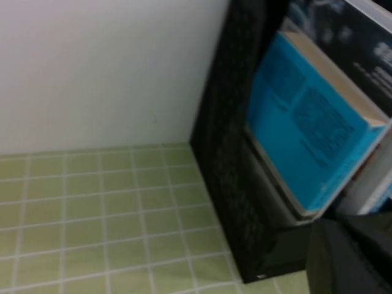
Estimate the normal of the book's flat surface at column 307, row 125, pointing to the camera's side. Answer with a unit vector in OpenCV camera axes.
[-0.91, -0.04, -0.40]

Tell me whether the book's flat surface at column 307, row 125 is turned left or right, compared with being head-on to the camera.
Left.

